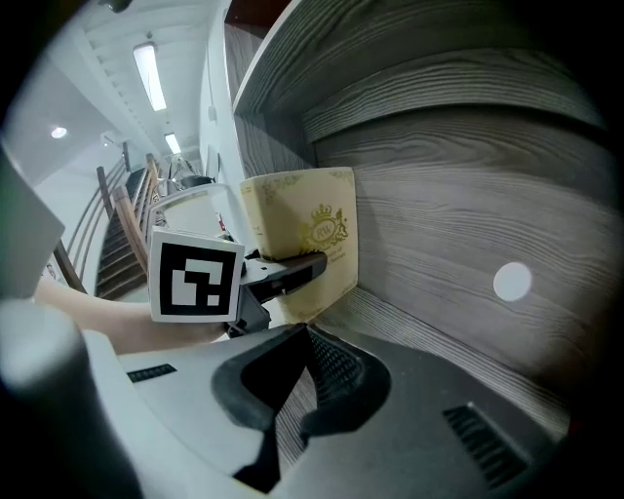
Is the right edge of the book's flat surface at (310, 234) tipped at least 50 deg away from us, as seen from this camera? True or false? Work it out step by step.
Normal (right, down, forward): (0.58, 0.26, -0.77)
Result: false

